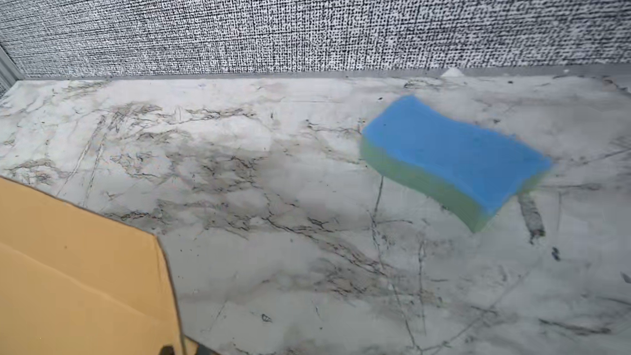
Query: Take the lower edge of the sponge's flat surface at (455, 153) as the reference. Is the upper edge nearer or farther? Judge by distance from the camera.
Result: Farther
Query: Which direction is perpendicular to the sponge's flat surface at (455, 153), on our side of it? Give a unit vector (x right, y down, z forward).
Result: (-0.05, -0.56, -0.83)
